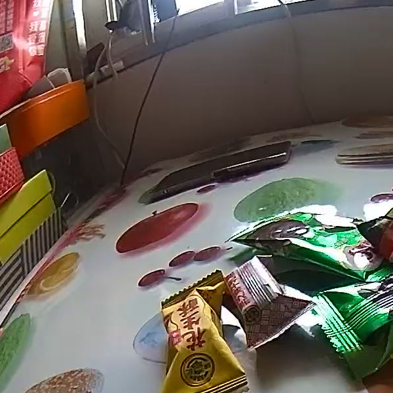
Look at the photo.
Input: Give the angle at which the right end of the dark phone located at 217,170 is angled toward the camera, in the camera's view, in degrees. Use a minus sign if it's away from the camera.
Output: 16
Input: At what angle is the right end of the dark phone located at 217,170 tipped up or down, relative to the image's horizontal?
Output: 16° up
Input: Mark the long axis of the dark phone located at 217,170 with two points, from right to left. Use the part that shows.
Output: 292,152 and 144,194
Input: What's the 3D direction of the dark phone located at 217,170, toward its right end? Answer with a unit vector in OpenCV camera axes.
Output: [0.92, -0.23, -0.32]
